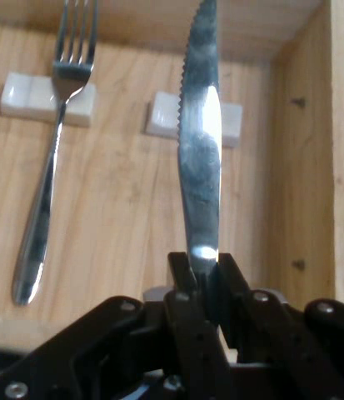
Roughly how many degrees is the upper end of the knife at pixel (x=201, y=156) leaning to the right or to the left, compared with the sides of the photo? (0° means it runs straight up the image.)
to the left by 1 deg

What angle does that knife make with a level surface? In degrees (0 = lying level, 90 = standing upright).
24 deg

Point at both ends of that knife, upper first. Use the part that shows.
(x=199, y=0) and (x=203, y=304)

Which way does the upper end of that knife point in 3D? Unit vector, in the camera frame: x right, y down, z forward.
[-0.02, -1.00, -0.04]

